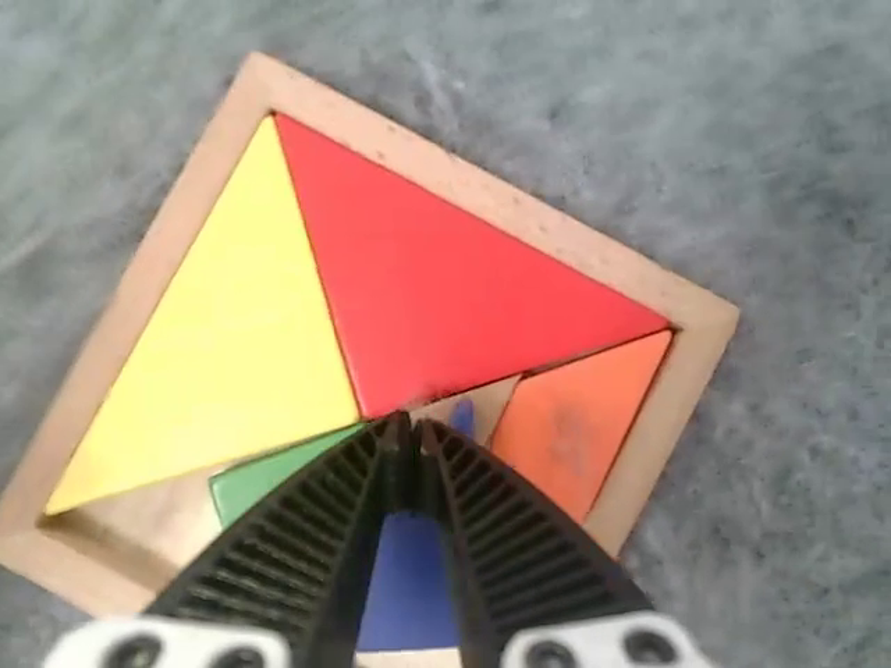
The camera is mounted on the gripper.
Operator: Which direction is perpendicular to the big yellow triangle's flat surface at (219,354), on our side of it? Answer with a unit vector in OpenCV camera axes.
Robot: (-0.02, -0.01, -1.00)
